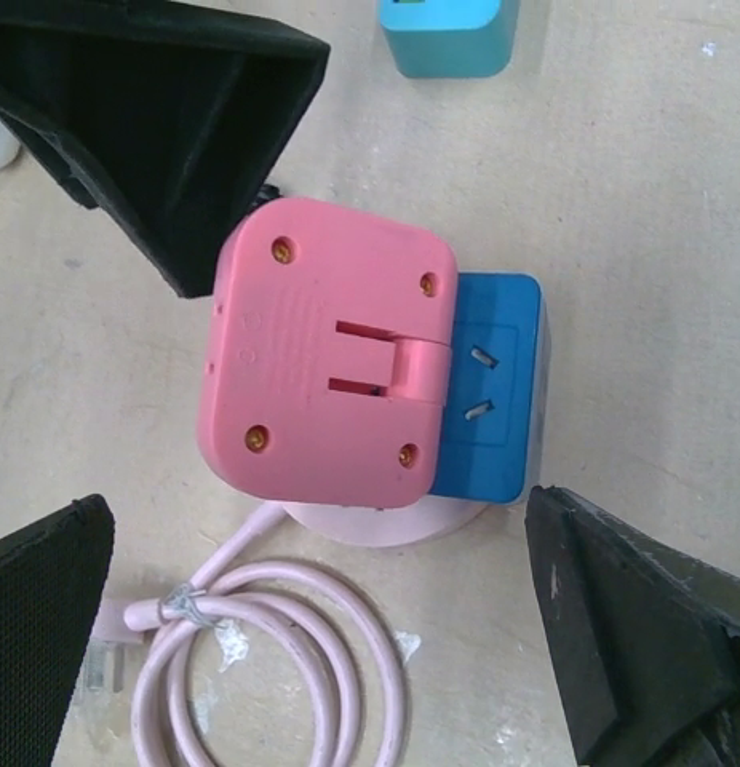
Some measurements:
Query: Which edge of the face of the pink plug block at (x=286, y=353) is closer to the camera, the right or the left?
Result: The left edge
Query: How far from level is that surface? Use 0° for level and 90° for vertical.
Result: 46 degrees
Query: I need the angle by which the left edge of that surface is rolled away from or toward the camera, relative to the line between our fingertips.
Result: 26 degrees toward the camera
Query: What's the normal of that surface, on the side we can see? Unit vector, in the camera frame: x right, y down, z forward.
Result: x=0.45, y=0.02, z=-0.89
